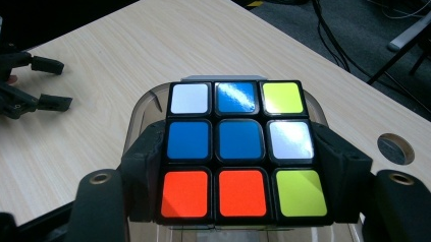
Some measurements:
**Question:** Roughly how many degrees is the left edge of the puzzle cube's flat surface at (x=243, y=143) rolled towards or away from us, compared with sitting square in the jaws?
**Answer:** away by 2°

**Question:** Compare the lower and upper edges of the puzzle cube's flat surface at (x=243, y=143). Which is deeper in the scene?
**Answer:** upper

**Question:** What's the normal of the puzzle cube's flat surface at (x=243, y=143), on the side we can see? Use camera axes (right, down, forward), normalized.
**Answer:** (-0.02, -0.51, -0.86)

